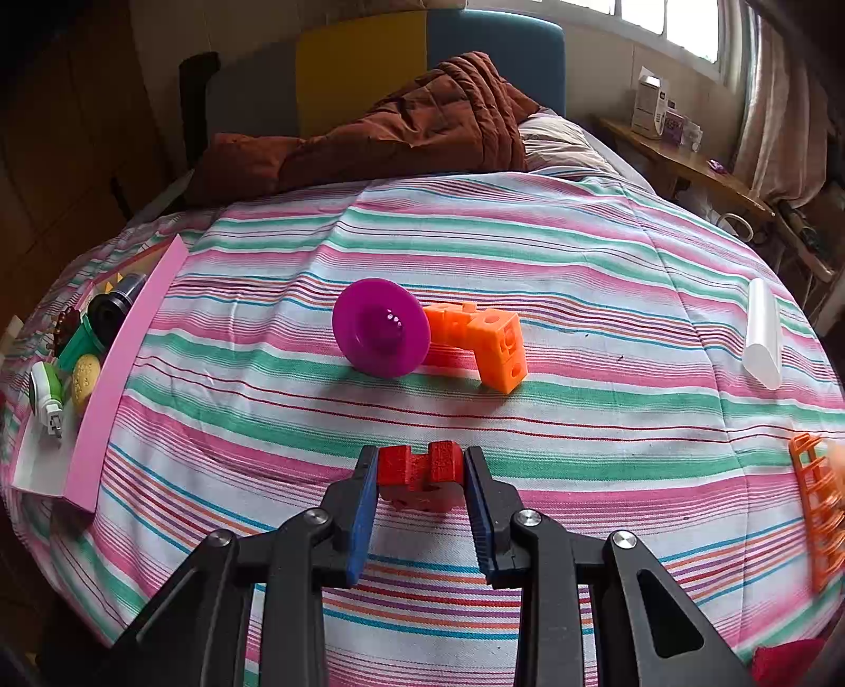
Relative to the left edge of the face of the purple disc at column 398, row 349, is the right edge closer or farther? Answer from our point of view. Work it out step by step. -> Normal (right, down, forward): [-0.22, 0.38, -0.90]
Result: closer
